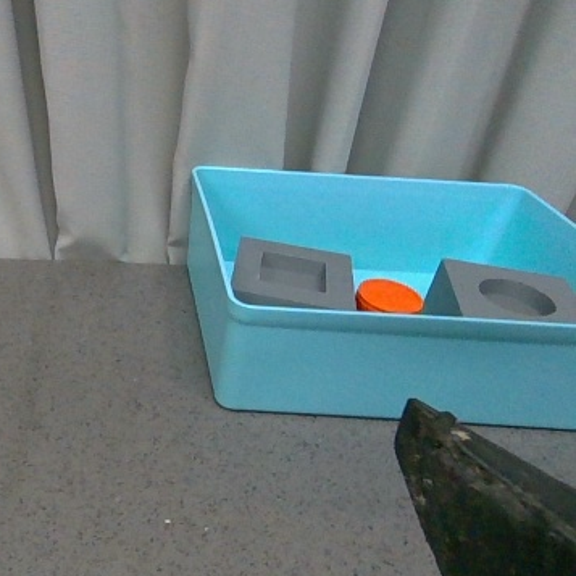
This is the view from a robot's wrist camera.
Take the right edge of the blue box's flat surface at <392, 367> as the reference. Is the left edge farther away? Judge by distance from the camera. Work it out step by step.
Normal (right, down, forward): (0.20, 0.62, -0.76)
Result: no
